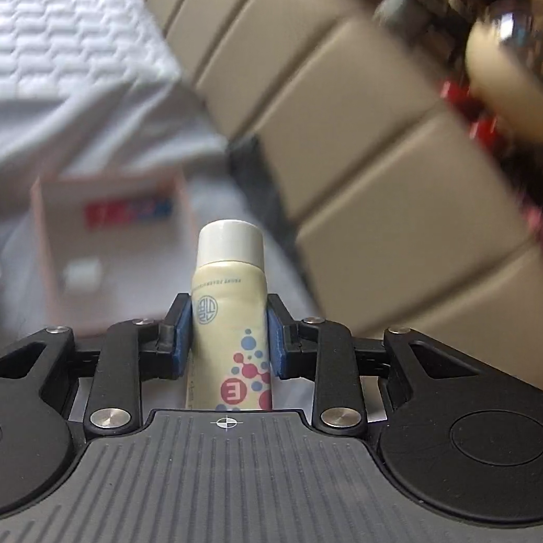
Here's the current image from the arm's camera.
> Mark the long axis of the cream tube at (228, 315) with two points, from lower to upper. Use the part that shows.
(227, 410) and (229, 219)
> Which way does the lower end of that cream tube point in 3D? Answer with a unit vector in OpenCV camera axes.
(0.05, 0.89, -0.45)
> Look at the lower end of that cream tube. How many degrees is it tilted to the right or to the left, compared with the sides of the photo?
0 deg
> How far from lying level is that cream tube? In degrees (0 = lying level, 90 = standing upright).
1 deg
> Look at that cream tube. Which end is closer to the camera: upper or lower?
lower
